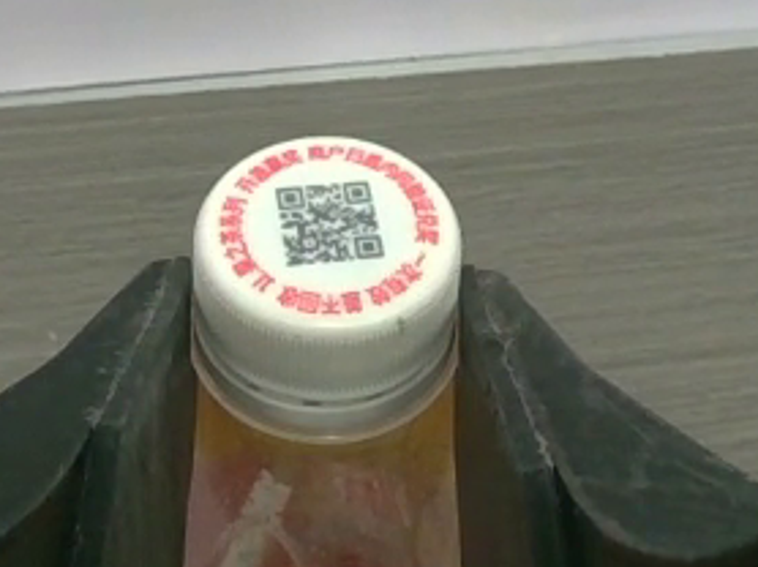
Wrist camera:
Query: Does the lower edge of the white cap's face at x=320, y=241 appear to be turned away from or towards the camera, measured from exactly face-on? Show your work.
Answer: Normal (right, down, forward): (0.00, -0.53, -0.85)
Result: towards
